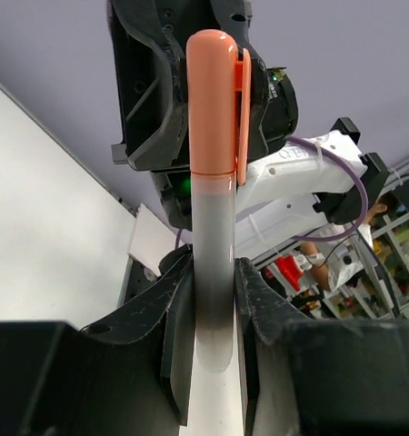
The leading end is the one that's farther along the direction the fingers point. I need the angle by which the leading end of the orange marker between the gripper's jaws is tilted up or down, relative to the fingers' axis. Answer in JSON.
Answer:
{"direction": "up", "degrees": 60}
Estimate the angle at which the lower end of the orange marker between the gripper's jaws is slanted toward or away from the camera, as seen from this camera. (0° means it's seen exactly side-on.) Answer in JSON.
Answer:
{"direction": "away", "degrees": 22}
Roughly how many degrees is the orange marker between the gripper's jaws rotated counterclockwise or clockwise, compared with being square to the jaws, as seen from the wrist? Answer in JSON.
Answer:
{"direction": "clockwise", "degrees": 3}
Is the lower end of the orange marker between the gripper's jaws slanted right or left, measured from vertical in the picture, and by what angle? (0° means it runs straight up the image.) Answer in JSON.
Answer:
{"direction": "left", "degrees": 1}
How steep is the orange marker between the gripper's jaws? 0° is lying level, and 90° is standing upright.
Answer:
37°
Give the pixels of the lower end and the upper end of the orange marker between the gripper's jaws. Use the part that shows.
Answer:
x=212, y=371 and x=219, y=30
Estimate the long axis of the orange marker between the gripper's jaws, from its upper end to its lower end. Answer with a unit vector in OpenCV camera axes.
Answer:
x=-0.01, y=0.94, z=0.34
